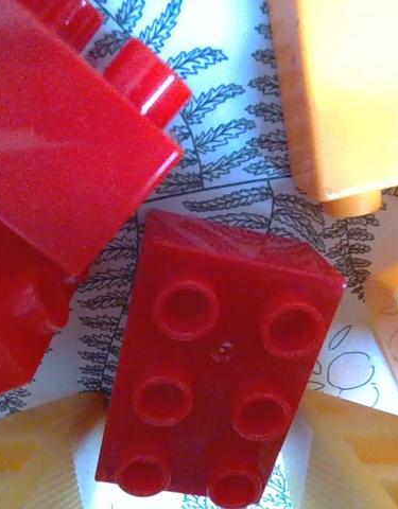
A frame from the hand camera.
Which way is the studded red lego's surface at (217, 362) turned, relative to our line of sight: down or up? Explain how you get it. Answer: Normal (right, down, forward): (0.06, 0.39, -0.92)
Result: Down
